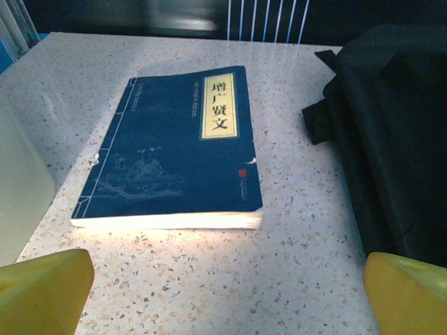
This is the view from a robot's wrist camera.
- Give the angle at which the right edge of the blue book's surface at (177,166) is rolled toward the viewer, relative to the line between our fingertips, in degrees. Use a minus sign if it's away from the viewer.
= 2
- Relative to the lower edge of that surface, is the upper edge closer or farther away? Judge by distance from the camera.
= Farther away.
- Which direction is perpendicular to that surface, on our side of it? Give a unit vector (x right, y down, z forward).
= x=-0.05, y=-0.66, z=-0.75
